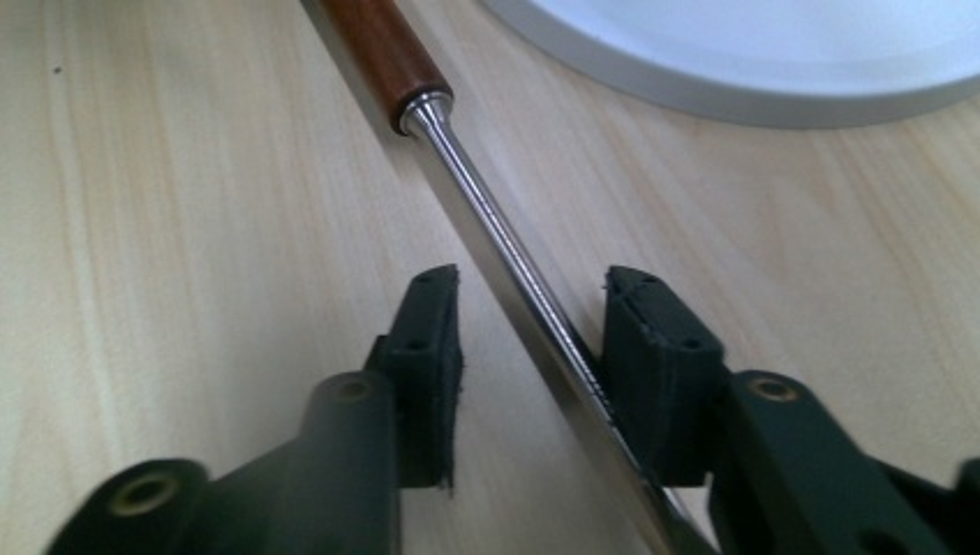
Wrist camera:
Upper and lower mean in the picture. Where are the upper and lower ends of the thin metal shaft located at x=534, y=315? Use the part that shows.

x=414, y=101 and x=666, y=554

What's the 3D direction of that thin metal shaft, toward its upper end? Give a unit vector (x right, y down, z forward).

[-0.46, -0.85, 0.25]

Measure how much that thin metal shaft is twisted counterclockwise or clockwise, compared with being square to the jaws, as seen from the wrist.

32° counterclockwise

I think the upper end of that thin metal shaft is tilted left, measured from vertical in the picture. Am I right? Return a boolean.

true

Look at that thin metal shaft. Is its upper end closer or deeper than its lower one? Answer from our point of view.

deeper

